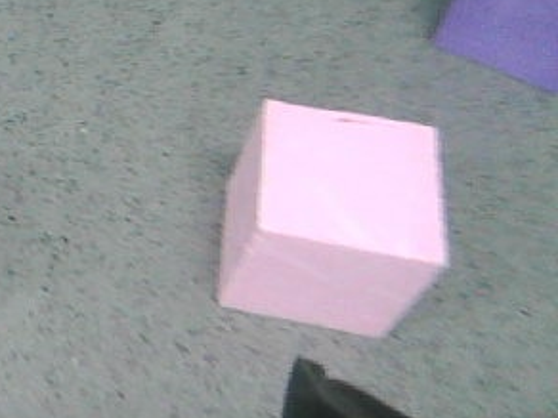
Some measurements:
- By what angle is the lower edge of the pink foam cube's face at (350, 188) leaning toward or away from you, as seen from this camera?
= Toward me by 36 deg
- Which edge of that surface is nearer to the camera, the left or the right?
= The left edge
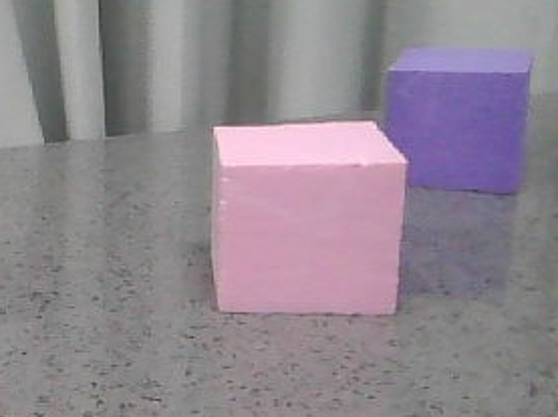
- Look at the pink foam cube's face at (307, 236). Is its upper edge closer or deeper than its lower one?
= Closer
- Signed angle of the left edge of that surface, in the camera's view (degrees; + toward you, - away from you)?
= 6
